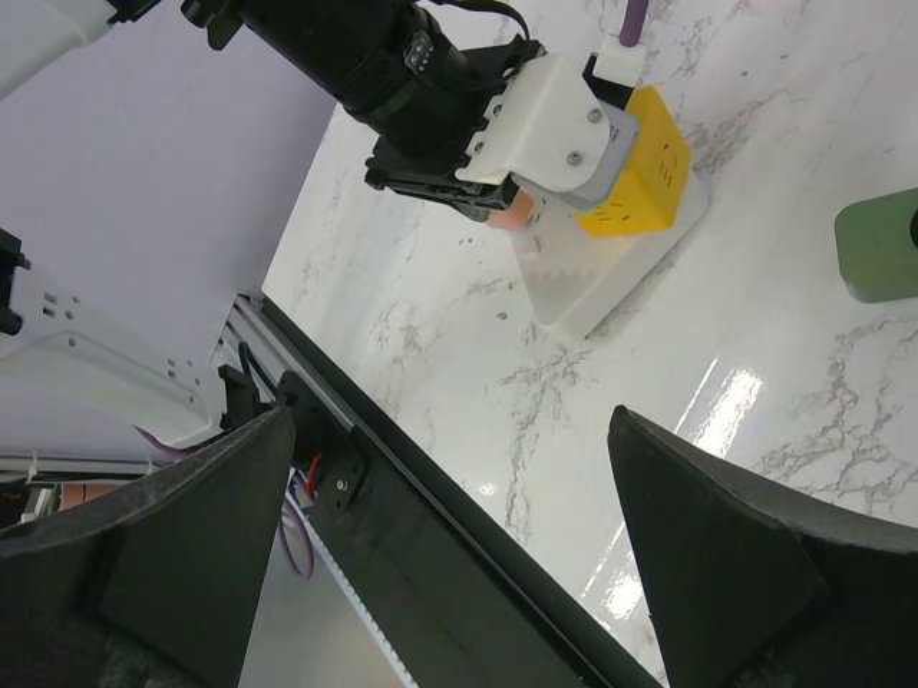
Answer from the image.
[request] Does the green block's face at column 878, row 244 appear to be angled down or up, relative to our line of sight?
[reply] up
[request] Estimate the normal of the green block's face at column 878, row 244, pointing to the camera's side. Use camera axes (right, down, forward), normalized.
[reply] x=-0.68, y=-0.19, z=-0.71
